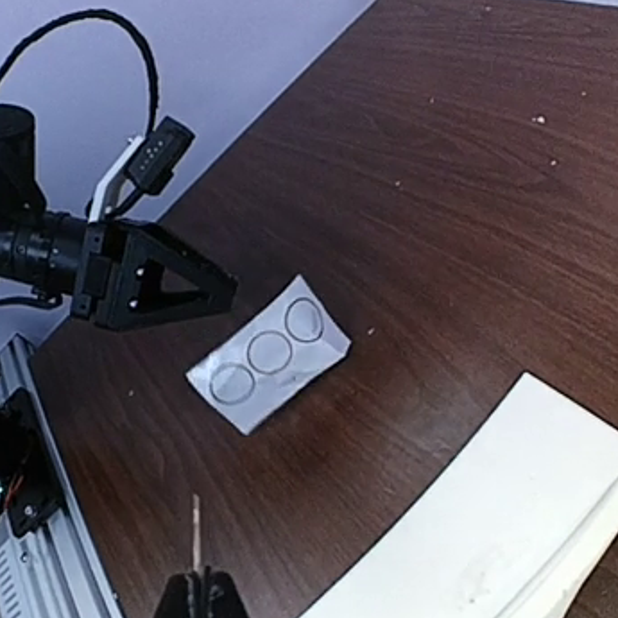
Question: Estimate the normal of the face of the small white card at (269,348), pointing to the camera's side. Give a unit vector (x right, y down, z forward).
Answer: x=0.32, y=0.20, z=-0.93

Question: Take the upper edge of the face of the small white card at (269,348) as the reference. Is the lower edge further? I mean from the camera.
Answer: yes

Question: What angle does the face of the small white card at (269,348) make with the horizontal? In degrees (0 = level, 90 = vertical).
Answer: 67 deg

